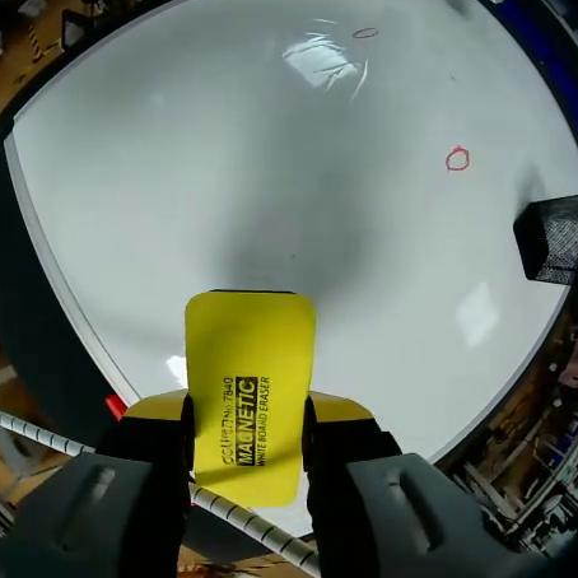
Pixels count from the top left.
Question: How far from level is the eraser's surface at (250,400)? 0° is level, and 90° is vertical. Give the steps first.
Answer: Normal (right, down, forward): [0.16, 0.02, -0.99]
Up: [0.13, 0.10, -0.99]
Result: 5 deg.

